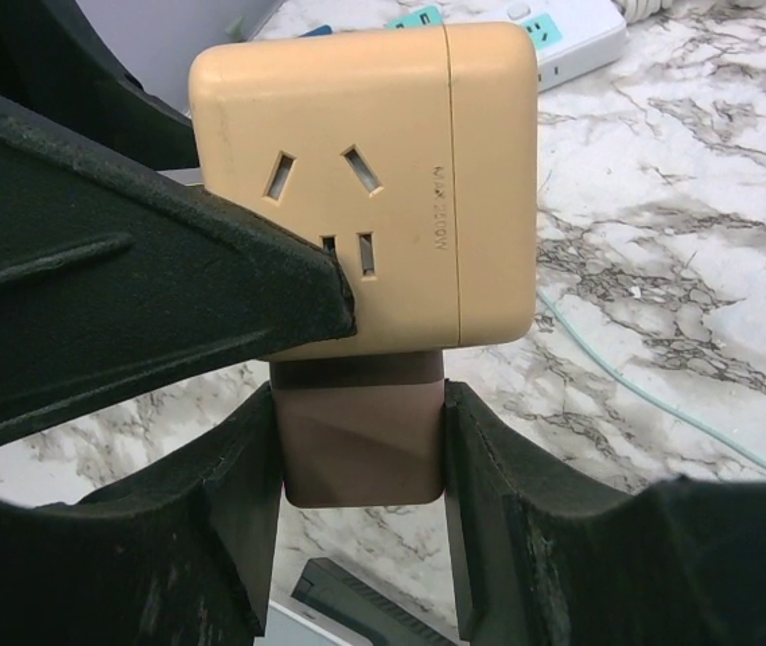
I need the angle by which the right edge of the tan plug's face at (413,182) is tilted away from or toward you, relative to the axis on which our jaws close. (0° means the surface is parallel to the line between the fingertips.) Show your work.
Normal (right, down, forward): x=-0.02, y=0.28, z=-0.96
Line between the fingertips: x=1.00, y=-0.02, z=-0.03
Result: 0 degrees
